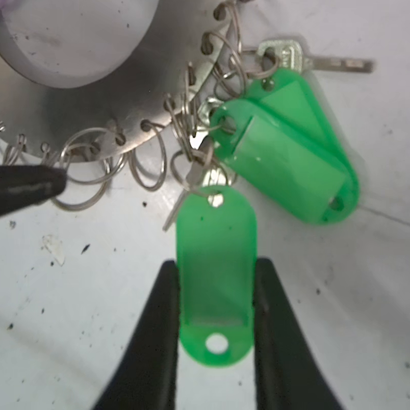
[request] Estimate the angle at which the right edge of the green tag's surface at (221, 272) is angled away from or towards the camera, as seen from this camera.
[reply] 2° towards the camera.
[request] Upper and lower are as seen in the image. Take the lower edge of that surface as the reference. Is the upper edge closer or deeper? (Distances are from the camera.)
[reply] Closer.
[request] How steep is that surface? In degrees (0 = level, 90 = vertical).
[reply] 14°.
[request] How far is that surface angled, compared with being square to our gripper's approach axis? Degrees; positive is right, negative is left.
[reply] -4
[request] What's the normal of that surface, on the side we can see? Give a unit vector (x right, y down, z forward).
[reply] [-0.07, 0.28, -0.96]
